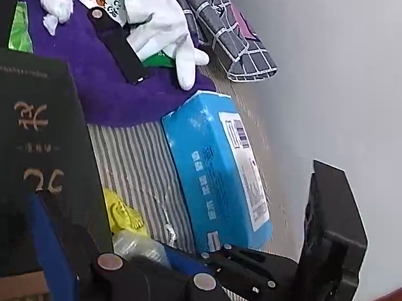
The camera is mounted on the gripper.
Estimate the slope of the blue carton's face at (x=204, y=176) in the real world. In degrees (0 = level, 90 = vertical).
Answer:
87°
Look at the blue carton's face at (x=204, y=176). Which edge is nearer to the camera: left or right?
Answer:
the right edge
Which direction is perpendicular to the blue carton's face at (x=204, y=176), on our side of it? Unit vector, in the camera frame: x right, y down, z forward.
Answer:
x=-0.51, y=0.09, z=-0.86
